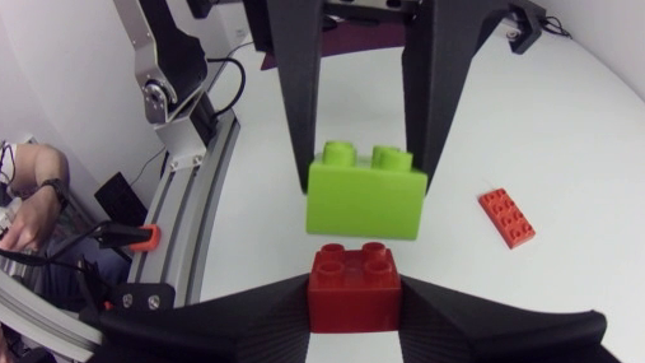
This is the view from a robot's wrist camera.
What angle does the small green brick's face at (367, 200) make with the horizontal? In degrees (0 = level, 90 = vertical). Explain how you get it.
Normal (right, down, forward): x=-0.07, y=0.18, z=-0.98
Up: x=-0.20, y=-0.66, z=-0.72
Result: 53 degrees
